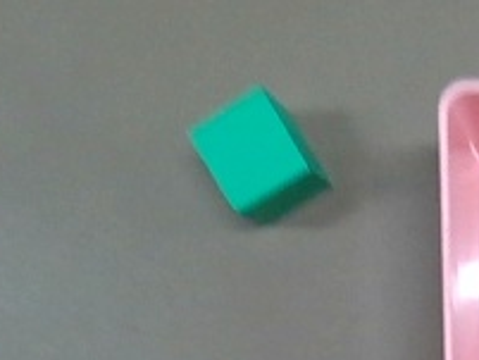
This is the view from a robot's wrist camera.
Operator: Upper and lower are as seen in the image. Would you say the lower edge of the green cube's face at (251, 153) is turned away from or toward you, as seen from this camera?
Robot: toward
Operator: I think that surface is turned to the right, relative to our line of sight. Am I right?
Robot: no
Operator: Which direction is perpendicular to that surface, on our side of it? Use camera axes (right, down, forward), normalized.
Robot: x=-0.39, y=-0.13, z=-0.91
